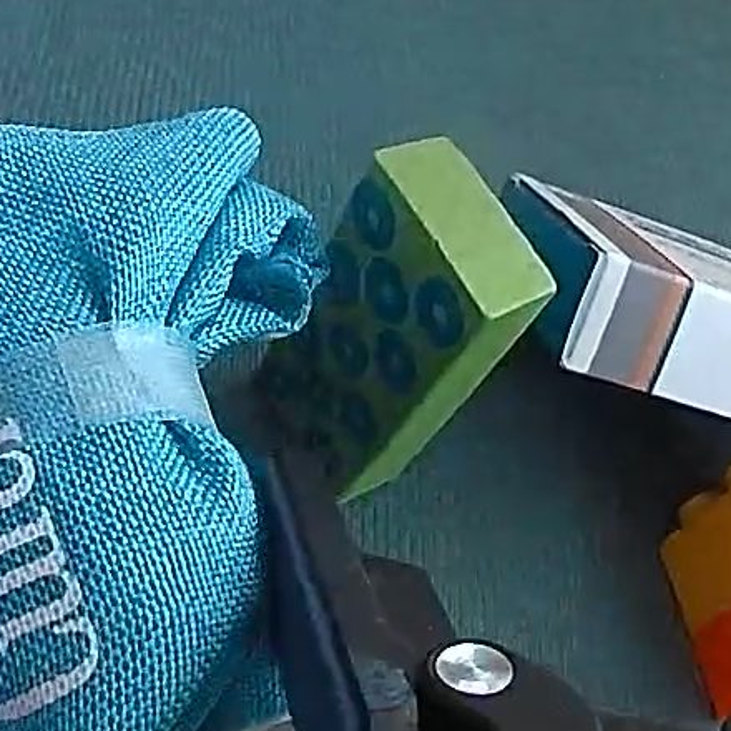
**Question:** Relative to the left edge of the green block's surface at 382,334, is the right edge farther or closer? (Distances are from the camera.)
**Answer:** closer

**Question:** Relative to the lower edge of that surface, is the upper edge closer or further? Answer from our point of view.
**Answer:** closer

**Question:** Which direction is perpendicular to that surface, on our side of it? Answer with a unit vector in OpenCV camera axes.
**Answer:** (-0.78, 0.30, -0.56)

